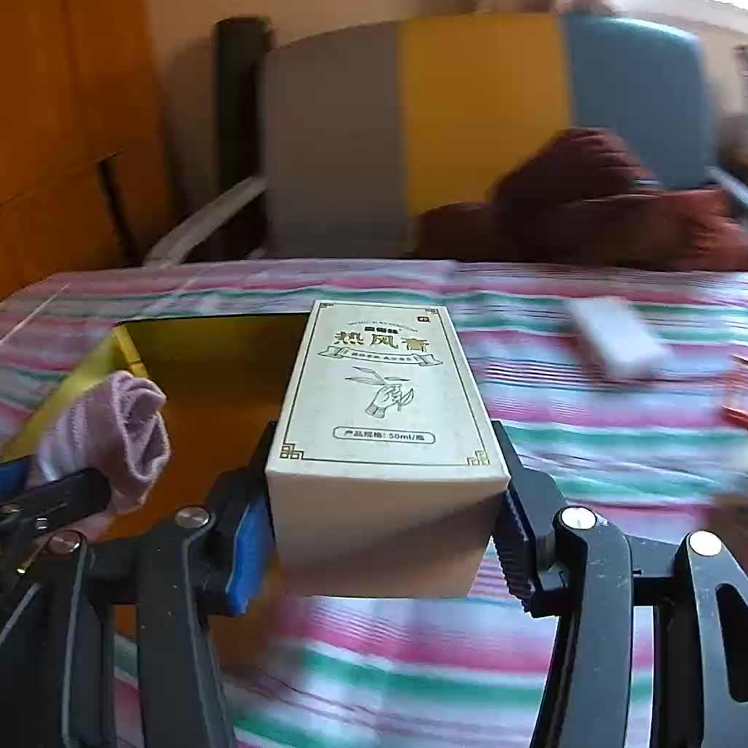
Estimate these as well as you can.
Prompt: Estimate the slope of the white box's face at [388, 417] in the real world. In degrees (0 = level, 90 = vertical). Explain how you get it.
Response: Normal (right, down, forward): (0.05, -0.85, -0.53)
Up: (-0.12, -0.76, -0.63)
Result: 12°

